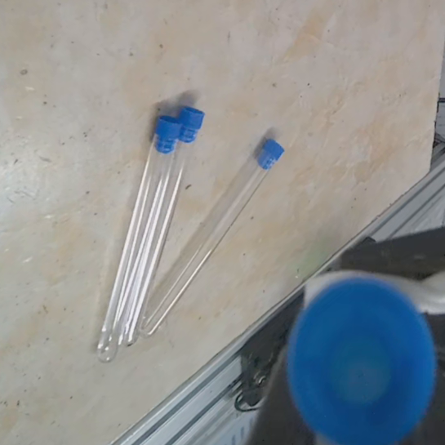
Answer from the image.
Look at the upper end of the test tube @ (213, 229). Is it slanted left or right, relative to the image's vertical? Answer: right
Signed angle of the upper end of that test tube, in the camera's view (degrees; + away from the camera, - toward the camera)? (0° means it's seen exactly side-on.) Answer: 3
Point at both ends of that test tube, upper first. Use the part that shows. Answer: (275, 140) and (142, 330)
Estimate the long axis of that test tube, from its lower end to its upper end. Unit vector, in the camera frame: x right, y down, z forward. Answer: (0.60, -0.80, 0.07)
